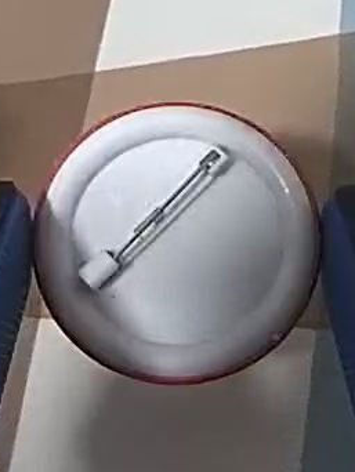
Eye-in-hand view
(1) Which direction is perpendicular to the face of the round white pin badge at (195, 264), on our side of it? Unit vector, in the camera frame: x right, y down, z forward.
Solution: x=-0.05, y=-0.07, z=-1.00
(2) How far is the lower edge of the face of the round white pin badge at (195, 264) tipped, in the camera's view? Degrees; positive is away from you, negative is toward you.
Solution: -2
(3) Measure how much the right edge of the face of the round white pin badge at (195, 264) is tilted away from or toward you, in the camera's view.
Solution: toward me by 2 degrees
